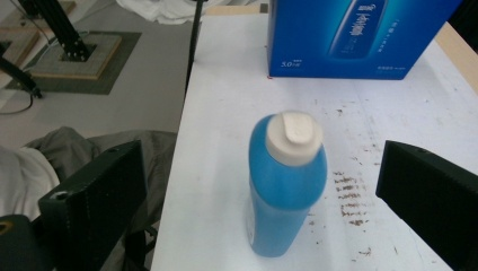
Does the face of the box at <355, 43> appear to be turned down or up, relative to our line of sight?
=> down
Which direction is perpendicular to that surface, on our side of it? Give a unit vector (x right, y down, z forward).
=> x=-0.03, y=0.82, z=-0.57
